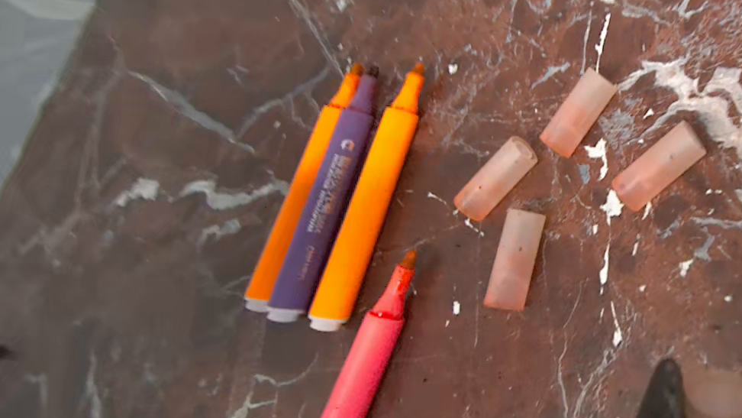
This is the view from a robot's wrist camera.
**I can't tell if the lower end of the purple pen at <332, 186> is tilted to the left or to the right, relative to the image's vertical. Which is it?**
to the left

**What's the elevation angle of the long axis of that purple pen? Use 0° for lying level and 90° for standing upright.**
0°

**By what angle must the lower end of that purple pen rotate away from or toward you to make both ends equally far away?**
turn it 2° away from me

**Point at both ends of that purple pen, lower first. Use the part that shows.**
<283, 321> and <374, 68>

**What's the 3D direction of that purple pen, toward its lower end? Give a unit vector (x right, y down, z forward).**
x=-0.25, y=0.97, z=-0.01

